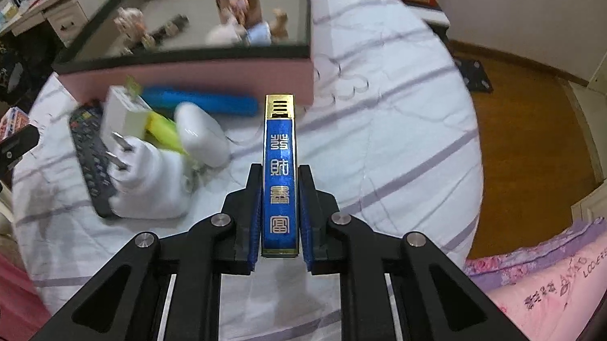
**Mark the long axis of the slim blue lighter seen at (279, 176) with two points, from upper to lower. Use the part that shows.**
(280, 94) and (278, 258)

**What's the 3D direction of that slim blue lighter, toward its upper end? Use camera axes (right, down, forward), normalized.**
x=-0.03, y=-0.94, z=0.35

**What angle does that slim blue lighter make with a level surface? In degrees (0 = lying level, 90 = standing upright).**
2 degrees

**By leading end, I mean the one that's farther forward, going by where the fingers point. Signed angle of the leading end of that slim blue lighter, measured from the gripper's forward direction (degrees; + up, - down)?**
41

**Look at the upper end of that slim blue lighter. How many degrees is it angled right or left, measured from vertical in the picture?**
right by 1 degree

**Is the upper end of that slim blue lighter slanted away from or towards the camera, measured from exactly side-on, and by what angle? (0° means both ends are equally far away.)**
away from the camera by 21 degrees

